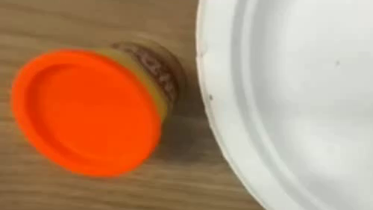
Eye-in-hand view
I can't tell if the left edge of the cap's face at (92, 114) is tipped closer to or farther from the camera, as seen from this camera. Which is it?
farther
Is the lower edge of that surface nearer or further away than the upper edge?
further away
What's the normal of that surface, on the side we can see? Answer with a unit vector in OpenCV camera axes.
[-0.41, 0.37, -0.83]
